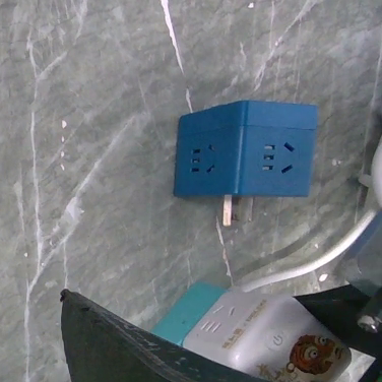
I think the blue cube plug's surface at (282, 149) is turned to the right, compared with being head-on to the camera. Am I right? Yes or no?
Yes
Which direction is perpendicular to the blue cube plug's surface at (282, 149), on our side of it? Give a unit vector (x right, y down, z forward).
(0.63, 0.00, -0.78)
